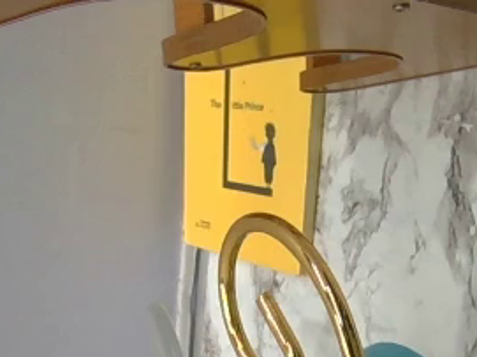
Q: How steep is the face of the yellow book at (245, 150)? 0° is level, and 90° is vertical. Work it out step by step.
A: Normal (right, down, forward): x=-0.76, y=0.04, z=-0.65
Up: x=-0.77, y=0.03, z=-0.64
Result: 1 degree
